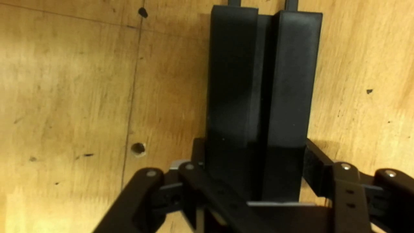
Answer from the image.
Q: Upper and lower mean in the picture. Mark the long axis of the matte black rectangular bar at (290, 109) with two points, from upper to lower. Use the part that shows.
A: (300, 9) and (280, 203)
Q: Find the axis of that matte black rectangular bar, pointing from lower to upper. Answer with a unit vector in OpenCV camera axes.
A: (0.03, -0.98, -0.21)
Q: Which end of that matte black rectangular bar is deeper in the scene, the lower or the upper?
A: Lower
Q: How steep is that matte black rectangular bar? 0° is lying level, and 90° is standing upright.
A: 4°
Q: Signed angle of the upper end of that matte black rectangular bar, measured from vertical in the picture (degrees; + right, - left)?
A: 6
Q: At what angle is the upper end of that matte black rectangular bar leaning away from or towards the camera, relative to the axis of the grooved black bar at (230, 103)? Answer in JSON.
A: {"direction": "none", "degrees": 0}
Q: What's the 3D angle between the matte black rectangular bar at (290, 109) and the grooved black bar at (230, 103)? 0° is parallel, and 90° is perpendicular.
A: 0°
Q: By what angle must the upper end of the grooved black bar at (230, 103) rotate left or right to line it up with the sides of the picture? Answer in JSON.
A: {"turn": "left", "degrees": 3}
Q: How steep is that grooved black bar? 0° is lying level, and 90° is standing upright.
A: 3°
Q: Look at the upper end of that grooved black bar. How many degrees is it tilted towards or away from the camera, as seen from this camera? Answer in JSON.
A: {"direction": "towards", "degrees": 10}
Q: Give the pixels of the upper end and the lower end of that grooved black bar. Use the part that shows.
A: (235, 5) and (226, 197)
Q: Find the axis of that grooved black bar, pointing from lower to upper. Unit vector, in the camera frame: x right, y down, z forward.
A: (0.02, -0.98, -0.20)
